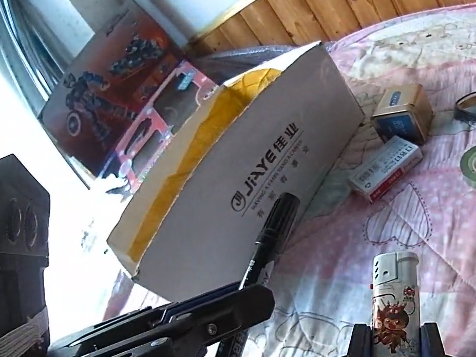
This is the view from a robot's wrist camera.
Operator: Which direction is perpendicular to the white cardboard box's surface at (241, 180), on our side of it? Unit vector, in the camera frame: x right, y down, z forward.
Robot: [0.50, -0.01, -0.86]
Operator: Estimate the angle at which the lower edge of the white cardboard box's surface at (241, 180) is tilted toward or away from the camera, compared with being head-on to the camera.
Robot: 0°
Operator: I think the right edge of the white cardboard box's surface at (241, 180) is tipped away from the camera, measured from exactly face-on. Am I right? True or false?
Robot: true
